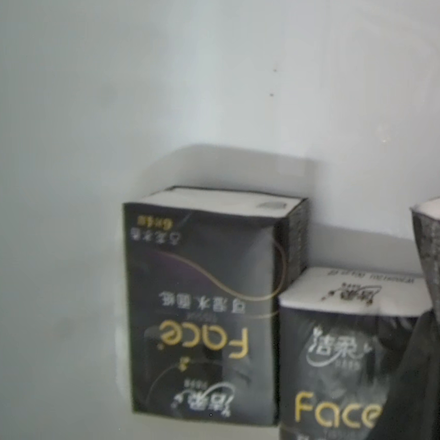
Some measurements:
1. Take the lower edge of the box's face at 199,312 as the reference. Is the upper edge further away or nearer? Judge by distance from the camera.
nearer
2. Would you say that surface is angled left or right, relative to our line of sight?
left
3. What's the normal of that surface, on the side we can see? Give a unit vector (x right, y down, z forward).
(-0.60, 0.31, -0.74)
